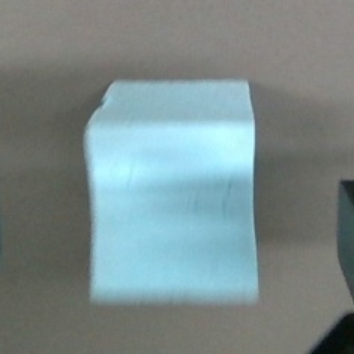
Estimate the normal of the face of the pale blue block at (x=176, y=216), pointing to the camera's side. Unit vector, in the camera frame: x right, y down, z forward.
[-0.05, 0.33, -0.94]
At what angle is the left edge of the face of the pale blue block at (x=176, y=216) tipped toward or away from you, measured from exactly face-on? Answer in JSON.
{"direction": "away", "degrees": 3}
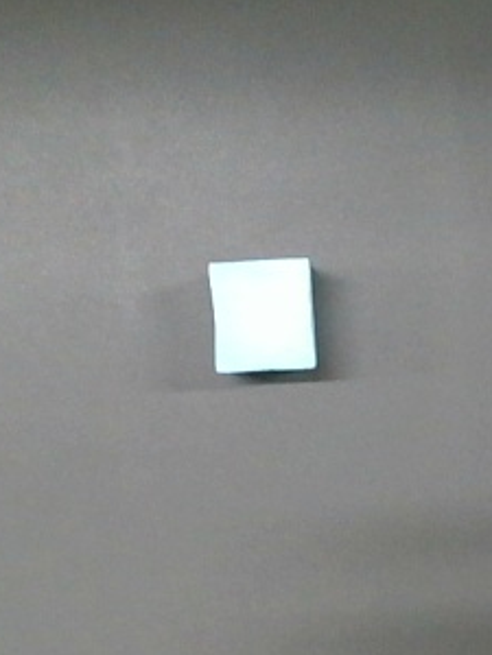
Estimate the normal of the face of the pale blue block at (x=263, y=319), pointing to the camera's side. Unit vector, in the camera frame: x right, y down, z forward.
[-0.11, -0.01, -0.99]
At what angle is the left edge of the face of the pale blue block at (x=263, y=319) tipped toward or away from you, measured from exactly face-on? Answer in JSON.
{"direction": "away", "degrees": 5}
